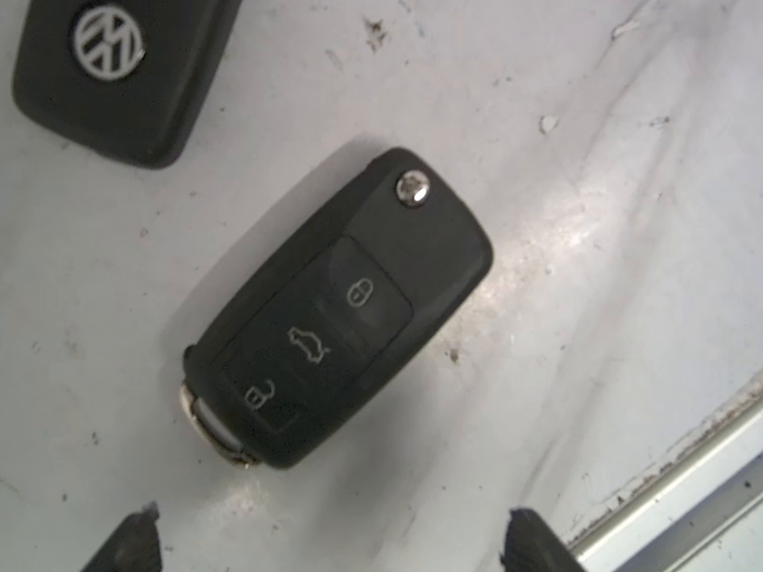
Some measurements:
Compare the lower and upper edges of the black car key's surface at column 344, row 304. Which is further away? The lower edge.
